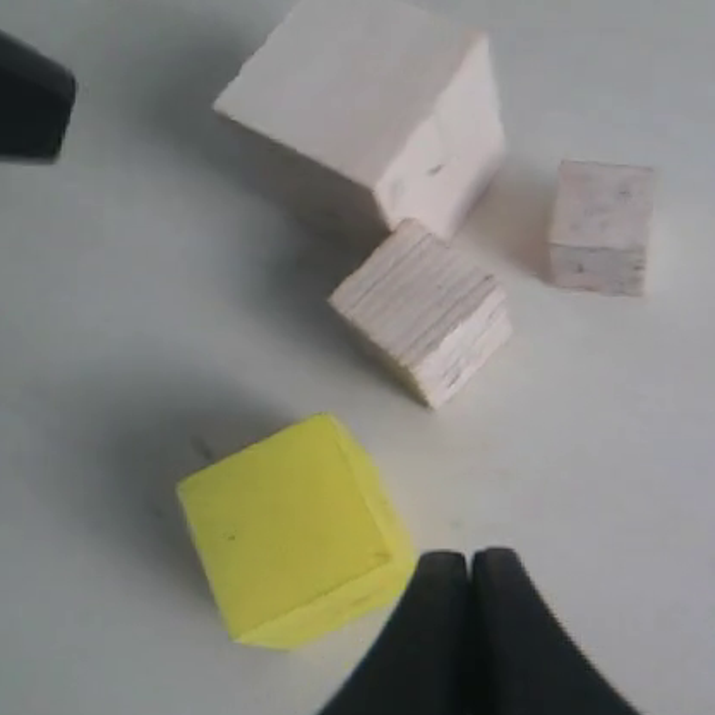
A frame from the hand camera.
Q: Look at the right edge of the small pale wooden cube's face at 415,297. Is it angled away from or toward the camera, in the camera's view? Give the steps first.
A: Normal (right, down, forward): [-0.29, -0.36, -0.89]
Result: toward
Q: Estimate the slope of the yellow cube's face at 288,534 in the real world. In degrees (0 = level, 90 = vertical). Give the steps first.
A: Normal (right, down, forward): [-0.26, -0.39, -0.88]
Up: [-0.26, -0.37, -0.89]
Result: 1 degree
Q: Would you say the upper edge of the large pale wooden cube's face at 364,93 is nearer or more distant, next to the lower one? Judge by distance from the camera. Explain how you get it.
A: Normal (right, down, forward): [-0.25, -0.39, -0.89]
Result: more distant
